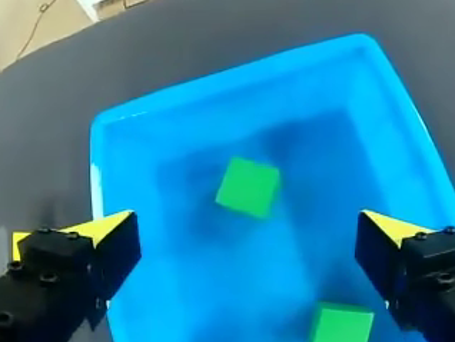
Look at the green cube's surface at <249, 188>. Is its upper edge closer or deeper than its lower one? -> Deeper
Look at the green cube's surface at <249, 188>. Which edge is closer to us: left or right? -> Right
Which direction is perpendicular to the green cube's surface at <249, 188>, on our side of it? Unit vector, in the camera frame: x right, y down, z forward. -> [-0.20, -0.28, -0.94]
